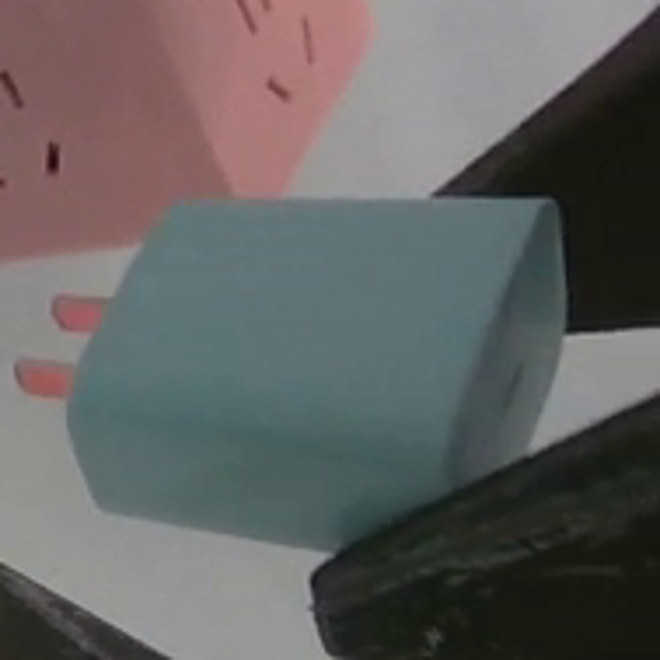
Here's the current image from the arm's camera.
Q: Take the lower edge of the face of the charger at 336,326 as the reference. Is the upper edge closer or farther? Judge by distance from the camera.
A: farther
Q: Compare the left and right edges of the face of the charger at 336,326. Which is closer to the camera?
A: the right edge
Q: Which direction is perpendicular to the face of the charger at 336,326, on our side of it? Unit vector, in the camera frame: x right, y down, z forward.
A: x=-0.10, y=-0.71, z=-0.69
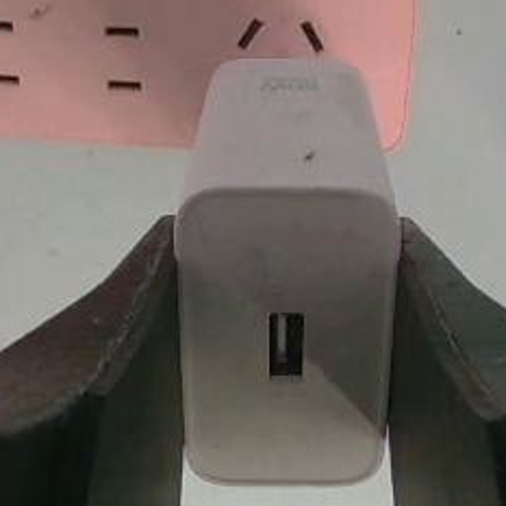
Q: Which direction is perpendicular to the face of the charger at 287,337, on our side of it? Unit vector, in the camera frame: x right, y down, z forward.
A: x=-0.04, y=0.44, z=-0.90
